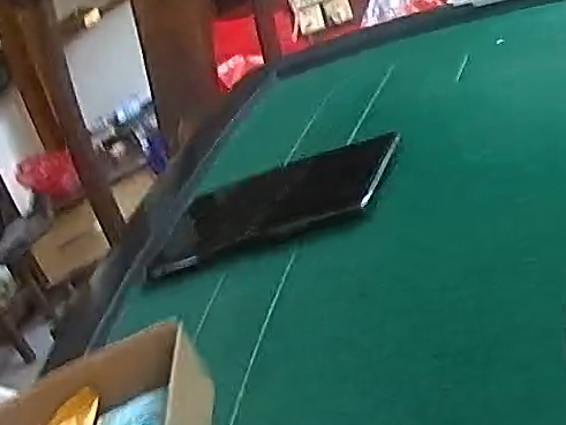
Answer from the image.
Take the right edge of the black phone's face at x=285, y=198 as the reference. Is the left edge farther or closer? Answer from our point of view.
farther
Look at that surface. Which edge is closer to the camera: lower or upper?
lower
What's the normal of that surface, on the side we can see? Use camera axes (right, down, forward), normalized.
(-0.46, -0.79, -0.41)
